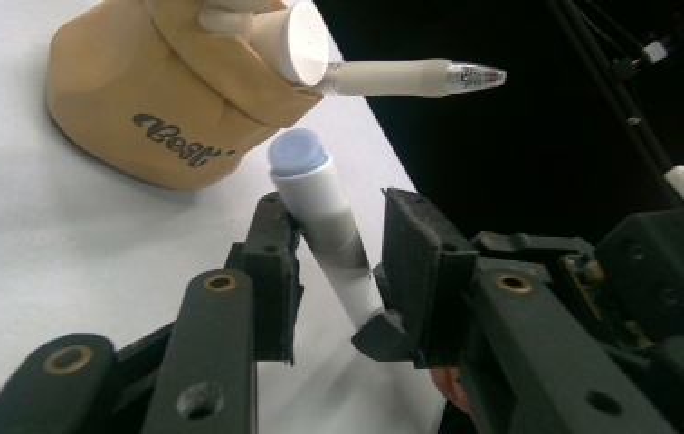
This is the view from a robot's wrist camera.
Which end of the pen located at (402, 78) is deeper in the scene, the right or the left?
left
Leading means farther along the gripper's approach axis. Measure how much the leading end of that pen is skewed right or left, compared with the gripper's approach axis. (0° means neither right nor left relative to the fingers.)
57° left
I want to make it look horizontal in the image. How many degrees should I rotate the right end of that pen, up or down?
0°
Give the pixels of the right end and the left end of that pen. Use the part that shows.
(505, 78) and (310, 79)
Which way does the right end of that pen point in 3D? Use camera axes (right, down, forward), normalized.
(0.89, 0.17, -0.42)
